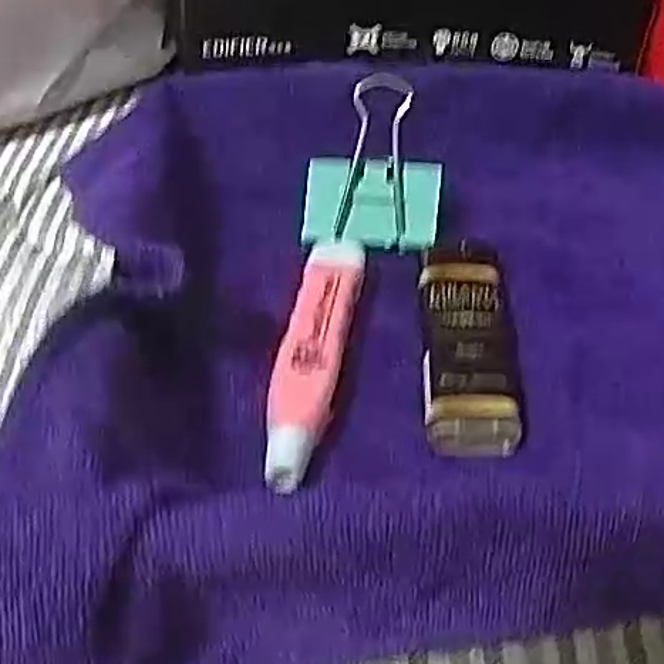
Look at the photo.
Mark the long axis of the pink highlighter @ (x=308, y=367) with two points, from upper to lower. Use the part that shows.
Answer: (x=339, y=243) and (x=281, y=491)
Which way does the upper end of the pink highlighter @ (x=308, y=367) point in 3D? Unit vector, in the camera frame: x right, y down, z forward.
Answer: x=0.13, y=-0.66, z=0.74
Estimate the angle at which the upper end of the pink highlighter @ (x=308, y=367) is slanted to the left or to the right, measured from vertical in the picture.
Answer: 13° to the right
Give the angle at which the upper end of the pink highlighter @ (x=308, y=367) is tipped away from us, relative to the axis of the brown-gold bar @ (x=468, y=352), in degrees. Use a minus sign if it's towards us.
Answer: -2
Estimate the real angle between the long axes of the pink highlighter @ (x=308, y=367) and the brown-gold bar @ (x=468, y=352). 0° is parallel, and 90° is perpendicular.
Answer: 6°
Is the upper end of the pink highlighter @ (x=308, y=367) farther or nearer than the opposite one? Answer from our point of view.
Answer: farther
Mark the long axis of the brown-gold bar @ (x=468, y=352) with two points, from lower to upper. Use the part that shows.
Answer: (x=478, y=460) and (x=459, y=245)
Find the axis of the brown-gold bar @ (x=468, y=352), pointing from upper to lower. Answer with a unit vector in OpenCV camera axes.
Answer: x=-0.04, y=0.64, z=-0.77
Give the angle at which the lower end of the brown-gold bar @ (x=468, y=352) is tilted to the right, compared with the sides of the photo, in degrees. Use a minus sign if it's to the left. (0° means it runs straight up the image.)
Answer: 5
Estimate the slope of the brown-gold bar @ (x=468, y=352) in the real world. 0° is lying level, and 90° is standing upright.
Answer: 1°
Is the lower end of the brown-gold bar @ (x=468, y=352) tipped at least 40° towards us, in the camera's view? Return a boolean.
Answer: true
